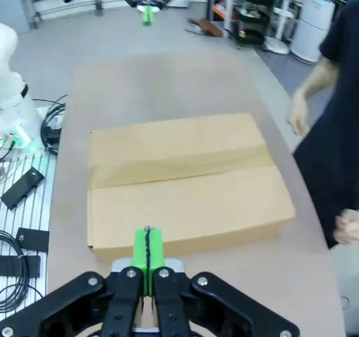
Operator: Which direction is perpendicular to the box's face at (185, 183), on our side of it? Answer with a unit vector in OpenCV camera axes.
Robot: [0.07, -0.58, -0.81]
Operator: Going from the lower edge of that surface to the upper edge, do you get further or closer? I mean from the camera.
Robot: further
